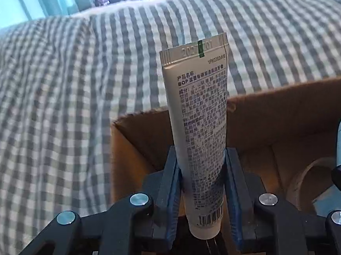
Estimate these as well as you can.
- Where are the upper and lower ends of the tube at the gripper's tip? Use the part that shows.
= <196, 33> and <203, 239>
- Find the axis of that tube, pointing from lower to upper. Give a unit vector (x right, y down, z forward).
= (-0.08, -0.86, -0.50)
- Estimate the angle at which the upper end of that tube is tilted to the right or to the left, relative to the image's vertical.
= 2 deg left
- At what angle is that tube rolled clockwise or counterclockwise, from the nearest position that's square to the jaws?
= 2 deg CCW
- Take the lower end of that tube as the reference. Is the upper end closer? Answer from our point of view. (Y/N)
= Y
